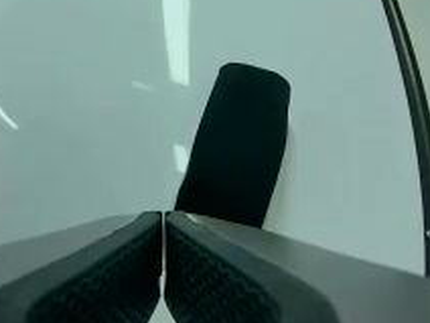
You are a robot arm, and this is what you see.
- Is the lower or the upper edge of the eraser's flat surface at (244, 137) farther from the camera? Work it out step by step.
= Normal (right, down, forward): [0.06, -0.30, -0.95]
Result: the upper edge
